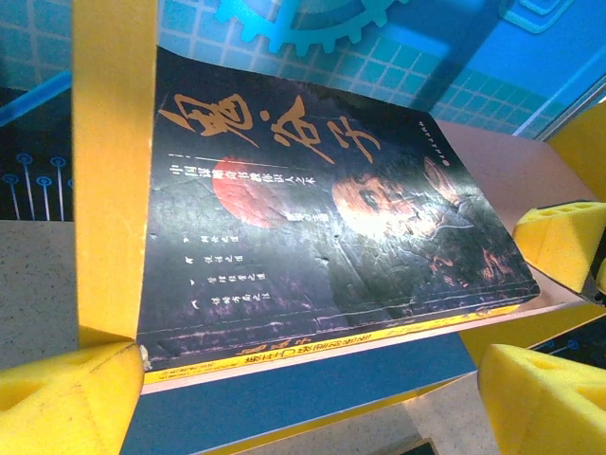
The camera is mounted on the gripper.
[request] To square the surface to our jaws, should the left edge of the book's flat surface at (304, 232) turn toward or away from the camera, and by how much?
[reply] Turn it 24 degrees away from the camera
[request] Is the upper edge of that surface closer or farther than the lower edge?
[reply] Farther
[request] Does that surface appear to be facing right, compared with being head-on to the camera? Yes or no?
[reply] Yes
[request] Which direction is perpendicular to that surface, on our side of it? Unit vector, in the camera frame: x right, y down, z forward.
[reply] x=0.39, y=-0.56, z=-0.74
